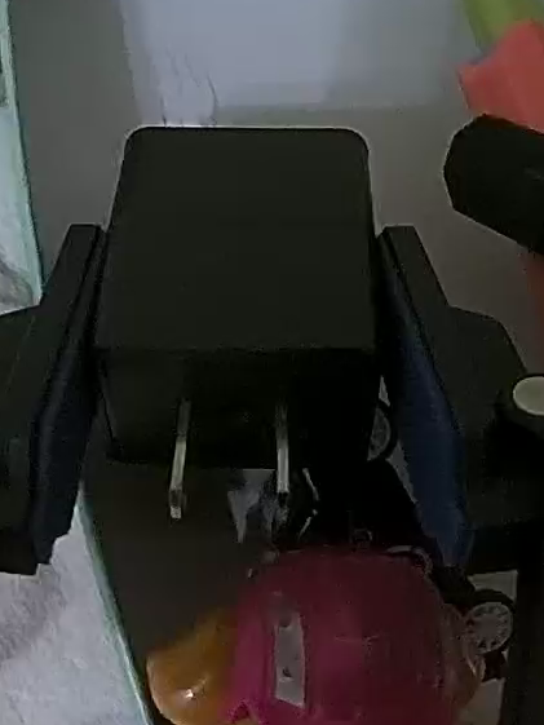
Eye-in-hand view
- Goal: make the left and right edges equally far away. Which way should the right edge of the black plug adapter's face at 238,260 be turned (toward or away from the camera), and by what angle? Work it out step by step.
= Normal (right, down, forward): (0.07, -0.43, -0.90)
Result: Turn it 2 deg toward the camera.
